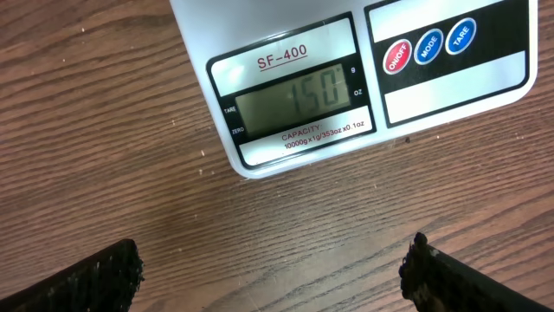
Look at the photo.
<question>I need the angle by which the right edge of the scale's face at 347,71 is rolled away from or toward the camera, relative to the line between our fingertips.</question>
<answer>1° away</answer>
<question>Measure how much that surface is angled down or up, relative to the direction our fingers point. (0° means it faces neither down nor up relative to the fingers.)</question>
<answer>7° up</answer>
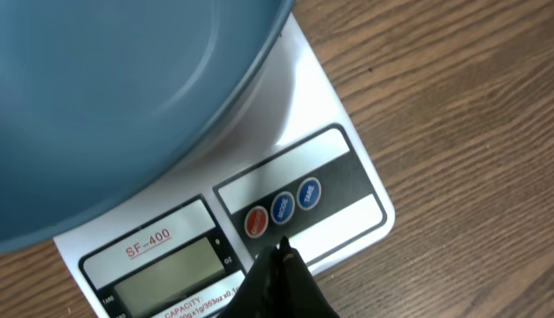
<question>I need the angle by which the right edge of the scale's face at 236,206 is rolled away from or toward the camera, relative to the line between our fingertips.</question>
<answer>2° away</answer>
